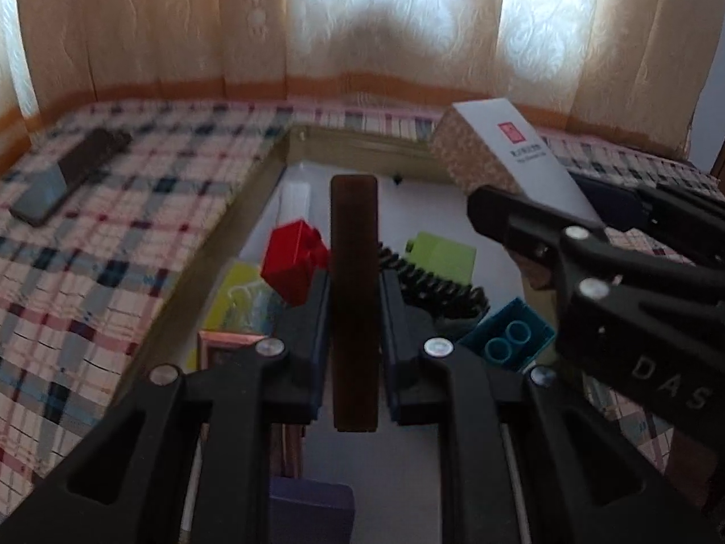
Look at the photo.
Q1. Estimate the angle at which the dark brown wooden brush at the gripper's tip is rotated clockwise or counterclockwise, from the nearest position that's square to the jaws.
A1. 0°

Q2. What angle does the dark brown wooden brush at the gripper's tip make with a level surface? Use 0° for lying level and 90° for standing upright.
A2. 43°

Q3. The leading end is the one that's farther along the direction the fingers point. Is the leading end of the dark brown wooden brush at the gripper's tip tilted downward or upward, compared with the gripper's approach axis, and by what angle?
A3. 65° upward

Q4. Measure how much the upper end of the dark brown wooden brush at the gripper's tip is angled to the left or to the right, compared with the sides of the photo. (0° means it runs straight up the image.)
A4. 0°

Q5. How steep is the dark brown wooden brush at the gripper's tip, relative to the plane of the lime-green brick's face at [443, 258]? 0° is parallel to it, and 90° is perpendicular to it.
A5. 41°

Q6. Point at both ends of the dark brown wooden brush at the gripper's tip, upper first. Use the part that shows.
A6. [356, 174] and [355, 432]

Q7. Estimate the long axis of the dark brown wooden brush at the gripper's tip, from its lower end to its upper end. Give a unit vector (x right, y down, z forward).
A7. [0.00, -1.00, -0.06]

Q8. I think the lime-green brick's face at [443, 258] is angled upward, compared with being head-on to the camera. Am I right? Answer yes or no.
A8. yes

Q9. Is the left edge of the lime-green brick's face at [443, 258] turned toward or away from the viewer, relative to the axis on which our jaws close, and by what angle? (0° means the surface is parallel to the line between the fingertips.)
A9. 3° toward the viewer

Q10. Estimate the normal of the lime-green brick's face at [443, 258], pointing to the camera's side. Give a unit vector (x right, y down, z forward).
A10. [0.09, -0.61, -0.78]

